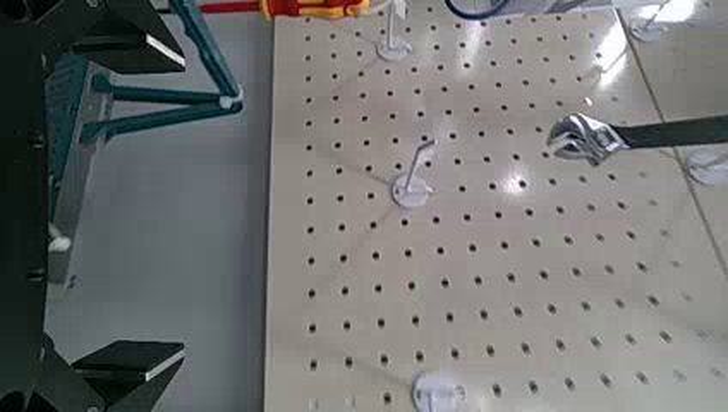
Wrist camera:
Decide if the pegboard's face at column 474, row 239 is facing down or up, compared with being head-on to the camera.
up
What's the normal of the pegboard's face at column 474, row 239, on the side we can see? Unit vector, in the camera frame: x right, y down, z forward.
(-0.04, -0.36, -0.93)
